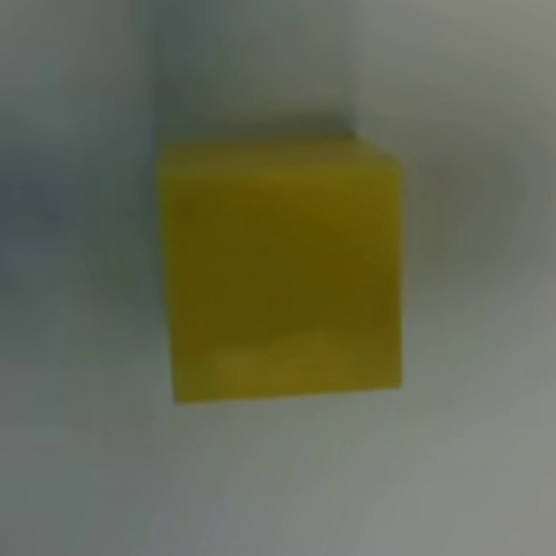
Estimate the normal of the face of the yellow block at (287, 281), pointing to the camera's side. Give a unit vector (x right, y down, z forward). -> x=0.14, y=0.27, z=-0.95
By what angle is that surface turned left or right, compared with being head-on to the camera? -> right by 9°
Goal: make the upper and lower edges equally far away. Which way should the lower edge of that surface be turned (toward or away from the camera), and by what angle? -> turn it toward the camera by 16°
